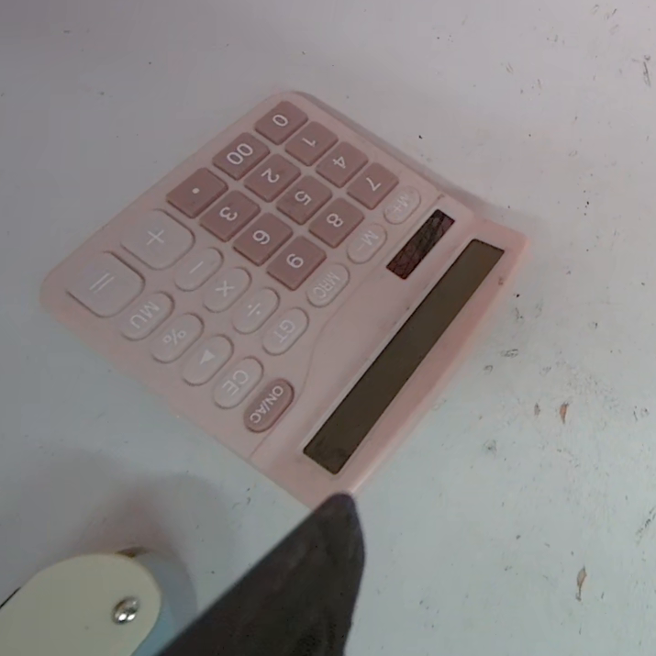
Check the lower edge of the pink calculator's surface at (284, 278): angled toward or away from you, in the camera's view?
toward me

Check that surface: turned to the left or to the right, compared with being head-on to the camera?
to the left

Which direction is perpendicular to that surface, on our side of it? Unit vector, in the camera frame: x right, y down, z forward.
[-0.17, -0.35, -0.92]

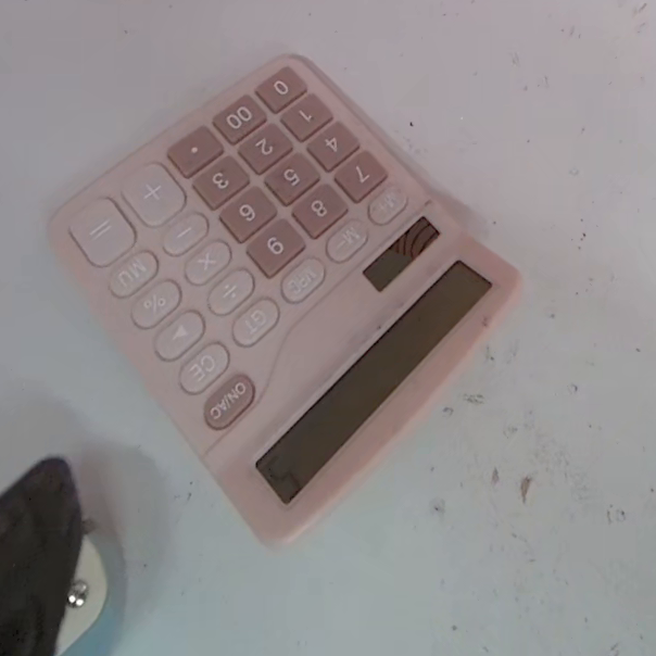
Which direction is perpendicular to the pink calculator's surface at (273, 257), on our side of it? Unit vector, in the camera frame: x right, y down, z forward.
[0.01, -0.29, -0.96]

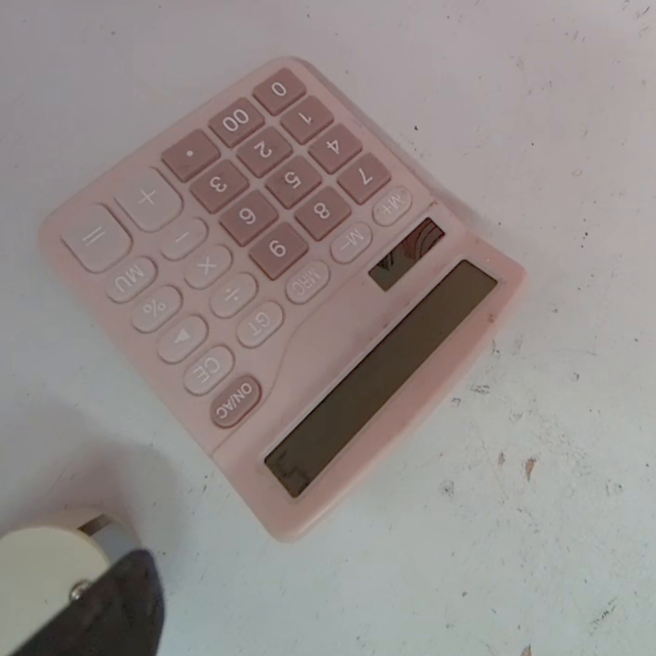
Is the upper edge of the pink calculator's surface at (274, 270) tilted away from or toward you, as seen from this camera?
away from me

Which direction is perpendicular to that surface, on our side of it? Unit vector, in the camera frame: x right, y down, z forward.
[-0.06, -0.28, -0.96]

